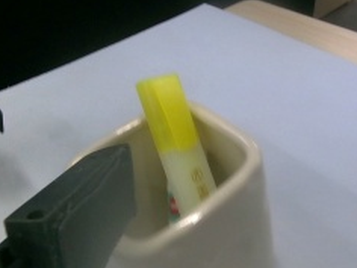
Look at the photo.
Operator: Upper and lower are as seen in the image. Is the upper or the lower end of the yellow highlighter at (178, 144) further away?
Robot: Lower.
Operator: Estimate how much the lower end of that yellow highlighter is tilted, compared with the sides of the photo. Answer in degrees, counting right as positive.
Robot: 18
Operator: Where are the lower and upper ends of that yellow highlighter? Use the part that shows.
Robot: (199, 210) and (157, 76)
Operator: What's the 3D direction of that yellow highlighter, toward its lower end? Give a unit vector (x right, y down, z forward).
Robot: [0.29, 0.95, 0.14]
